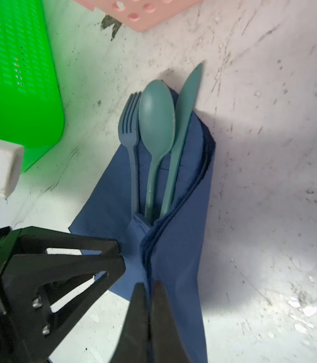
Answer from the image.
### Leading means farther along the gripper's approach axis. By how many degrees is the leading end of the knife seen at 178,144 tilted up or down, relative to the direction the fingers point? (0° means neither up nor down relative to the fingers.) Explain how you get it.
Ends: upper 194,62; lower 164,218
Axis, lower to upper (right, down, forward): (0.20, -0.98, -0.09)
Fingers: (-0.06, -0.47, 0.88)
Result: Up by 68°.

